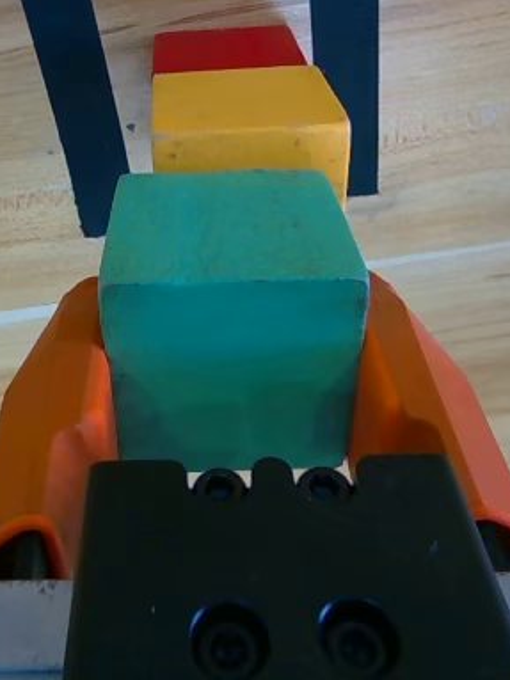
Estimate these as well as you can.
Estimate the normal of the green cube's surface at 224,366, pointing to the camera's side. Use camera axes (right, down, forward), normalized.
(0.10, 0.59, -0.80)
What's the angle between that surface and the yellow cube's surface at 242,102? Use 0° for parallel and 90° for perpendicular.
84°
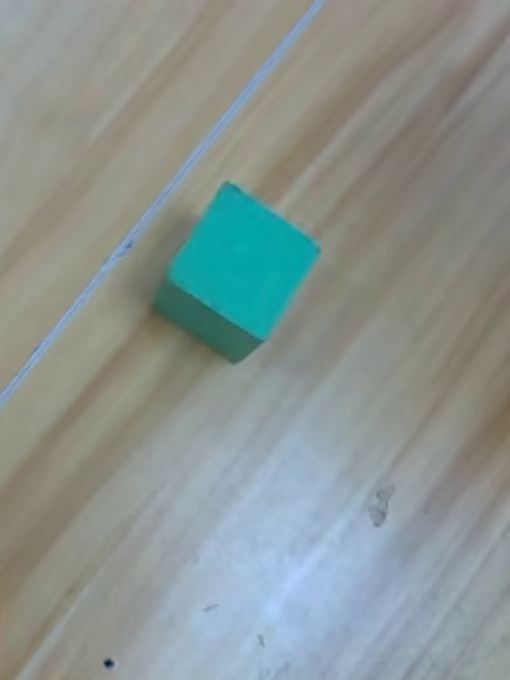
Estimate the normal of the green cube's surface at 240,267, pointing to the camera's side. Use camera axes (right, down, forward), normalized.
(0.22, -0.22, -0.95)
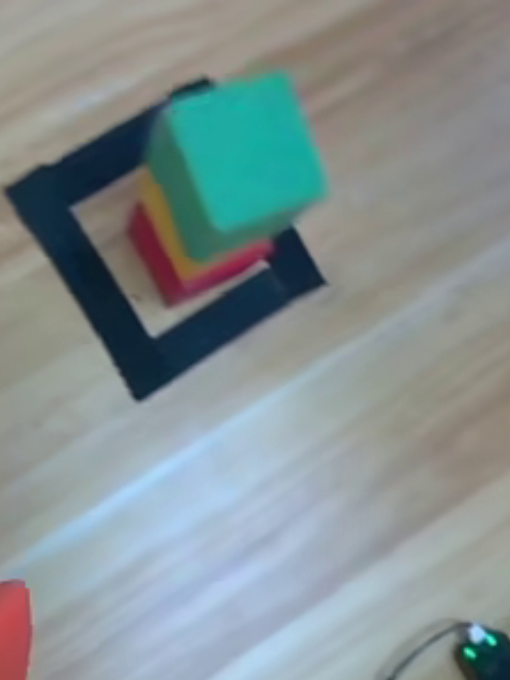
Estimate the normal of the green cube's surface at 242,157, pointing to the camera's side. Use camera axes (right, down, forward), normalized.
(0.26, -0.11, -0.96)
